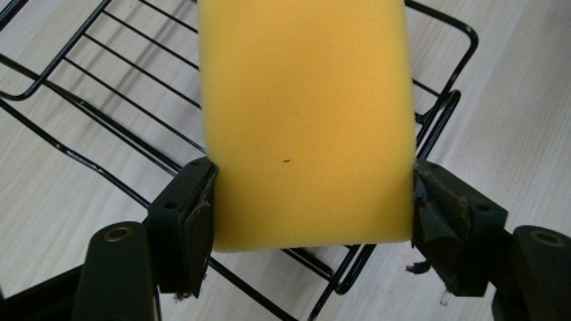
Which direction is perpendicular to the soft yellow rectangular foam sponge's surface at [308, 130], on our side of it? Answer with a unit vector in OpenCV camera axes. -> x=-0.05, y=0.00, z=-1.00
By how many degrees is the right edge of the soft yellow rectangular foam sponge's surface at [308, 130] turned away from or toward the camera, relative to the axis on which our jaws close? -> 3 deg toward
